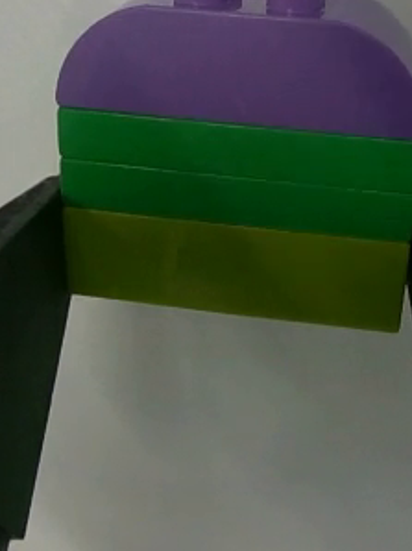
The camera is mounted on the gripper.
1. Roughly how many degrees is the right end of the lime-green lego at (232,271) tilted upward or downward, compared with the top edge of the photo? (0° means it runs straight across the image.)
7 degrees down
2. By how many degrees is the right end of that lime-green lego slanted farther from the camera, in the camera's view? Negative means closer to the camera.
-7
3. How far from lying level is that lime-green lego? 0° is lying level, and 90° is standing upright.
3 degrees
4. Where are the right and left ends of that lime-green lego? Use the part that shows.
(404,292) and (58,249)
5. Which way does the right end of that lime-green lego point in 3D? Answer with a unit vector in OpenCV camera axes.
x=0.98, y=0.13, z=-0.15
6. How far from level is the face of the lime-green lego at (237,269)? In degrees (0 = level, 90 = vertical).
4 degrees
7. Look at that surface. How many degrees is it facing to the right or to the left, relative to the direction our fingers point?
8 degrees left
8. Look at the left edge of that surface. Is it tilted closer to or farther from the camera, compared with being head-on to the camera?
farther
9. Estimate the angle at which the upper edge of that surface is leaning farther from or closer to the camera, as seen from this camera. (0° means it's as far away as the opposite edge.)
32 degrees closer
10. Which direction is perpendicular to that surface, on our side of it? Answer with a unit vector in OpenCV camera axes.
x=-0.20, y=0.53, z=-0.82
